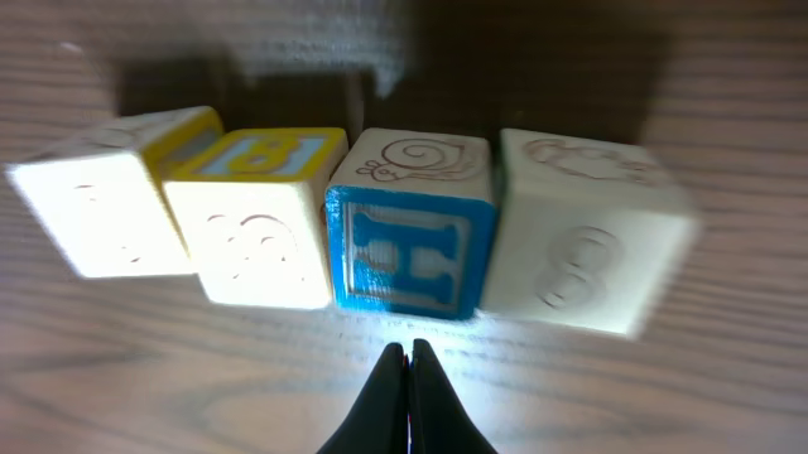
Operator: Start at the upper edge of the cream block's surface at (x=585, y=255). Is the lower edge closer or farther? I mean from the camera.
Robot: Farther.
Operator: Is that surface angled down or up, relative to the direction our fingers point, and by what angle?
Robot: Down by 5°.
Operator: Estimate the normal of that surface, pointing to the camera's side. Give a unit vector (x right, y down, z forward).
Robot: (-0.14, 0.49, -0.86)
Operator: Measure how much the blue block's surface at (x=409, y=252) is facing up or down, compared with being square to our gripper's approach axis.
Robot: Down by 5°.
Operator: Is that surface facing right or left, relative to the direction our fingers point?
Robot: Left.
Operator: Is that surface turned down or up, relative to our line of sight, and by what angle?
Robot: Down by 33°.
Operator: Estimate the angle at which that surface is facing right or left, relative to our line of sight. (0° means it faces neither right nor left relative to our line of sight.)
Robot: Left by 9°.
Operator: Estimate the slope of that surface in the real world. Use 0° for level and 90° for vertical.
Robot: 2°.
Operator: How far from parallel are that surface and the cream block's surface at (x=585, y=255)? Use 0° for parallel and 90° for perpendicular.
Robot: 1°.
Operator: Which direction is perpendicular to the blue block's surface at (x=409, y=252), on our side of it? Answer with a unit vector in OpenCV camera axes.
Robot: (-0.15, 0.49, -0.86)
